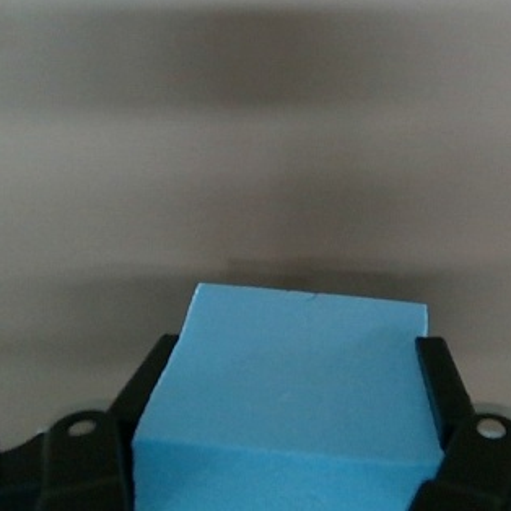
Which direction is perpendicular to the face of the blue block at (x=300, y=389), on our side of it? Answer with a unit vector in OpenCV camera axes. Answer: x=0.02, y=-0.86, z=-0.51
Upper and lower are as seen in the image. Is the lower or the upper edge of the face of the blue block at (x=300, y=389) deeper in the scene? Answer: the upper edge
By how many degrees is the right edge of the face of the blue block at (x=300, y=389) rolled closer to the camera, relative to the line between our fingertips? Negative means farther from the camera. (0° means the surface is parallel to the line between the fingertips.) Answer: -6
